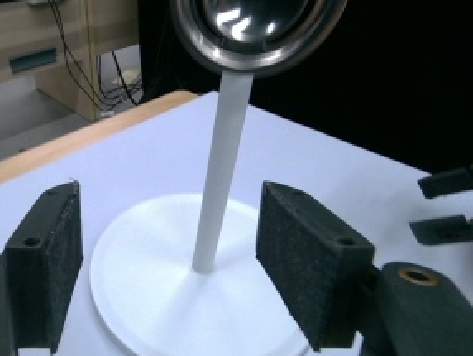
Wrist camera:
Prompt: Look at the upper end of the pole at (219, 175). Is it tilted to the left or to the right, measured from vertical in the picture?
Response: to the right

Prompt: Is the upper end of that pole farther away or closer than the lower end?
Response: closer

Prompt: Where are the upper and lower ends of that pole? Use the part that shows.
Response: (238, 72) and (201, 273)

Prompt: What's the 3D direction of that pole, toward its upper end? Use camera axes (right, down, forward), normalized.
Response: x=0.17, y=-0.82, z=-0.54

